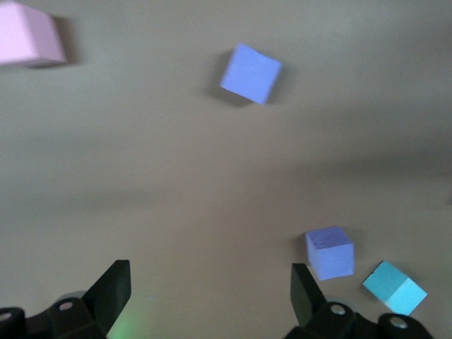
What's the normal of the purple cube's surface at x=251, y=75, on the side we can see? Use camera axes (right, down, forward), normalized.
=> x=0.03, y=0.33, z=-0.95
